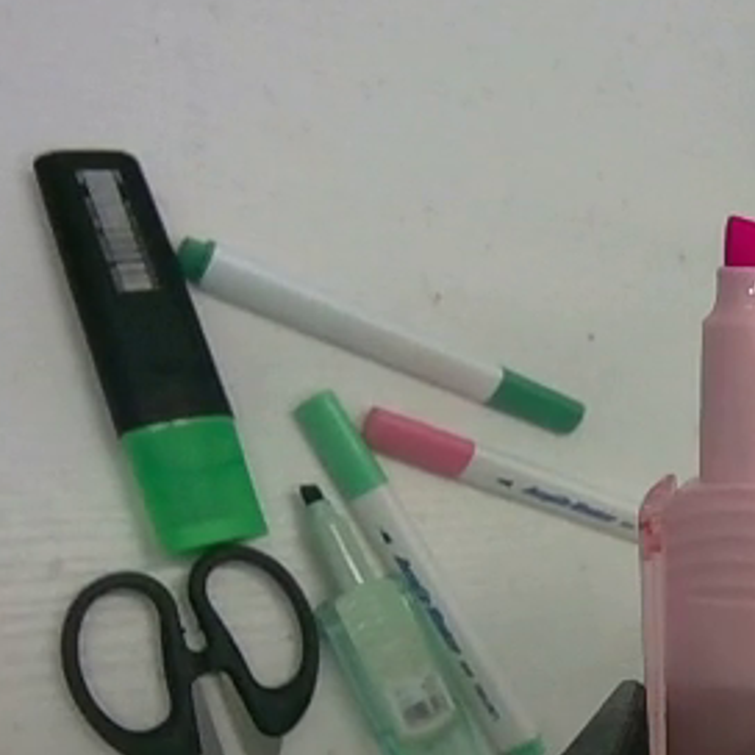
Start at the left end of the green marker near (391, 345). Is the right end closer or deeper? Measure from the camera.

Deeper

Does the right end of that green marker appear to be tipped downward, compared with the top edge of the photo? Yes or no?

Yes

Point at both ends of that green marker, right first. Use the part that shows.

(580, 421) and (175, 258)

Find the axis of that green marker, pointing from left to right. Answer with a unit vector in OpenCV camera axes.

(0.91, 0.34, 0.24)

